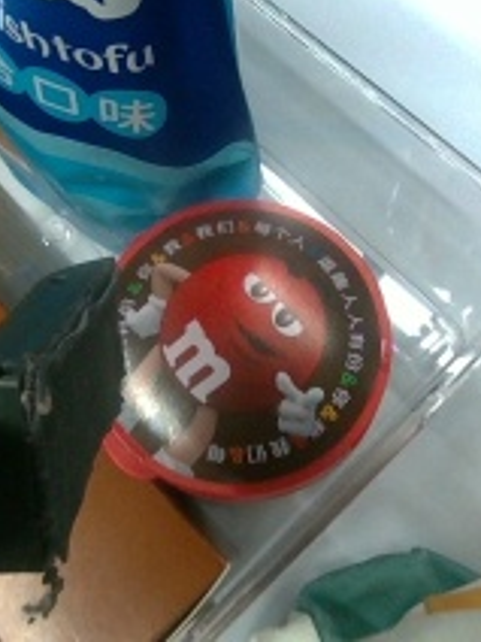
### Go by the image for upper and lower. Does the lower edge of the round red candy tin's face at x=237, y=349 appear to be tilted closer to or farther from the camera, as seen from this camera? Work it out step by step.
Normal (right, down, forward): x=-0.09, y=-0.22, z=-0.97
Result: closer

